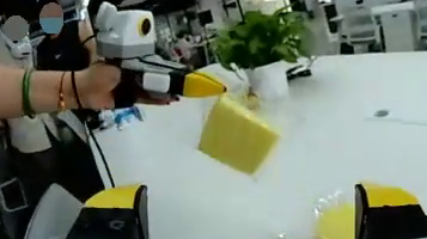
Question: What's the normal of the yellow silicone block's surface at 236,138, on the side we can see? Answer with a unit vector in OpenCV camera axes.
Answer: x=-0.30, y=0.15, z=-0.94

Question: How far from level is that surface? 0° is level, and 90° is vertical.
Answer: 74°.

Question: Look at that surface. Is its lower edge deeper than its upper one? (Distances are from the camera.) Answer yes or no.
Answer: Yes.

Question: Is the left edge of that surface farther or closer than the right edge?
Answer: Farther.

